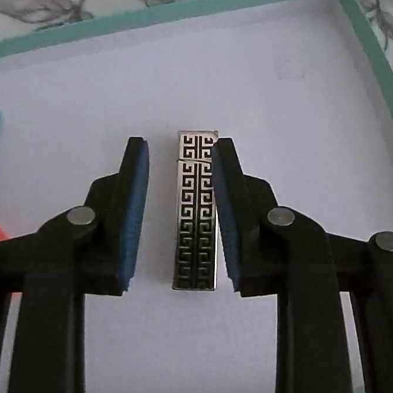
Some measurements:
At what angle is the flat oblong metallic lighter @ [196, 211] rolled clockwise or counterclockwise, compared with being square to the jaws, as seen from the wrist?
Clockwise by 1 degree.
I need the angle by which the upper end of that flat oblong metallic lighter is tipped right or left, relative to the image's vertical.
0 degrees.
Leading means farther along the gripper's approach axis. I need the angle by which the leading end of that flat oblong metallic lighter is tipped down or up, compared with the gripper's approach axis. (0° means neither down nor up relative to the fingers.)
Up by 46 degrees.
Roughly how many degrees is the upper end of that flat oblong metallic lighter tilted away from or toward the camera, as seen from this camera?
Away by 5 degrees.
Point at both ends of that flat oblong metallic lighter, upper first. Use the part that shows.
[195, 130] and [195, 291]
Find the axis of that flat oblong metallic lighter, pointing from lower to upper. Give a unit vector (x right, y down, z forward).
x=-0.01, y=-0.99, z=0.12
